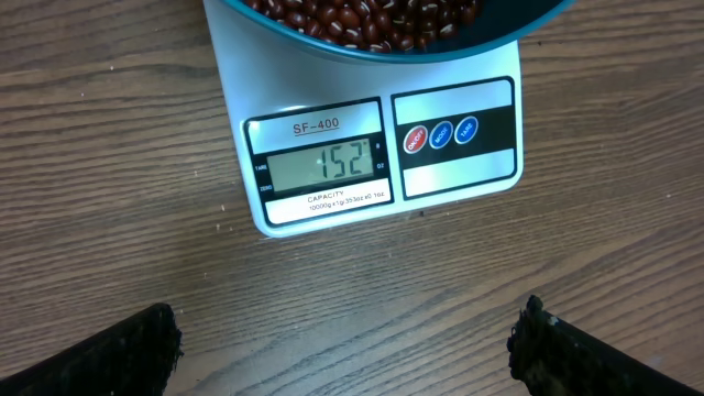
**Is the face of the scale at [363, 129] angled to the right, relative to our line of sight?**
yes

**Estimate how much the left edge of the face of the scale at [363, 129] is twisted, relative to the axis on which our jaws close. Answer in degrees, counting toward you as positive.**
10

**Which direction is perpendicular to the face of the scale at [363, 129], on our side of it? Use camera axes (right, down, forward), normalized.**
[0.17, 0.21, -0.96]

